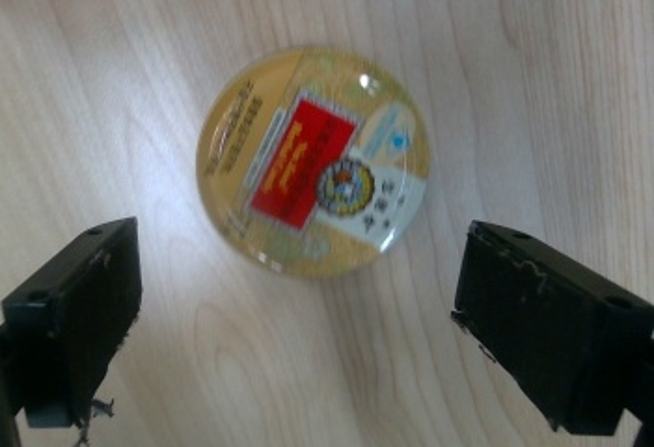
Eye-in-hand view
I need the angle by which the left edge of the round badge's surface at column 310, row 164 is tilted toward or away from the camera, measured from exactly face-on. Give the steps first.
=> Normal (right, down, forward): x=0.12, y=0.28, z=-0.95
Result: 5° toward.
